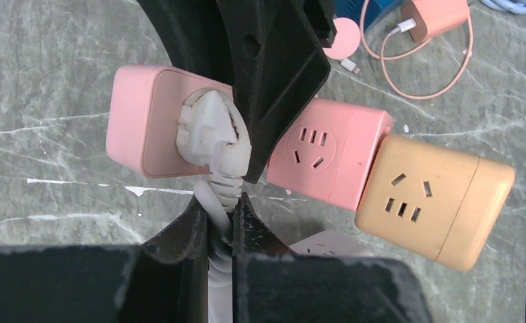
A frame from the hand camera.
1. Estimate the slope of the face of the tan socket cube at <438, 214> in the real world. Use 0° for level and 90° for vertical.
32 degrees.
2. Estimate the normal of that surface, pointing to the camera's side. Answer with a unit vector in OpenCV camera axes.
x=-0.47, y=0.05, z=-0.88
